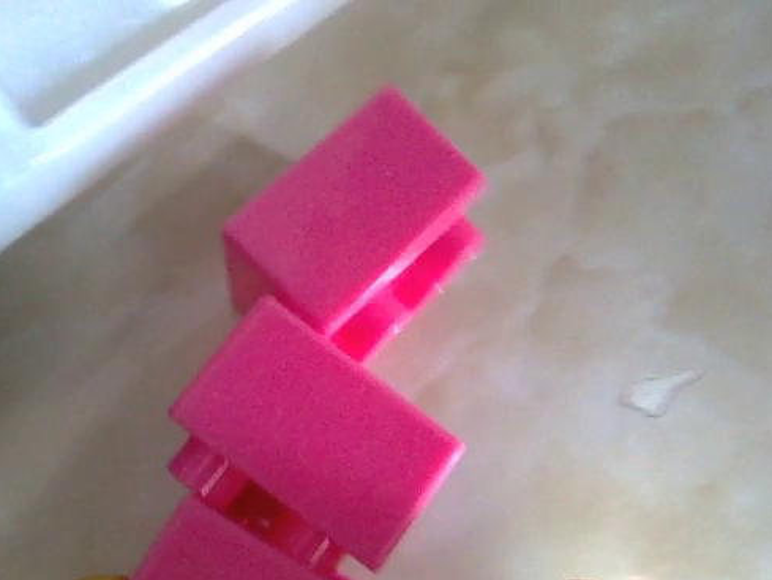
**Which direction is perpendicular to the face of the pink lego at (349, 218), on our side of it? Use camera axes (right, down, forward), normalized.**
[0.18, -0.32, -0.93]

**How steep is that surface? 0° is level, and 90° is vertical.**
2°

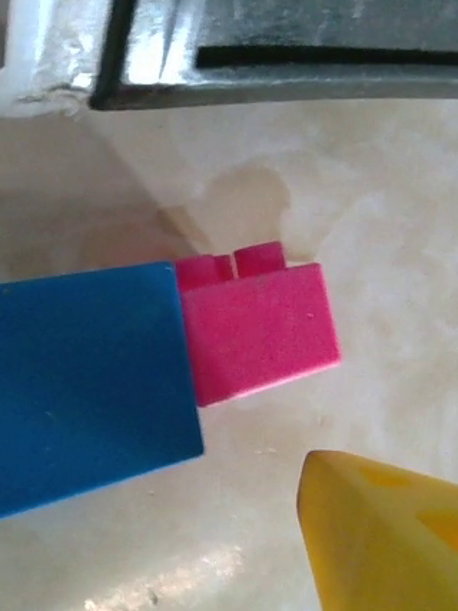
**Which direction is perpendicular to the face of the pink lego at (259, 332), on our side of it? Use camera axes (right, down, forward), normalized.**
[0.57, -0.08, -0.82]

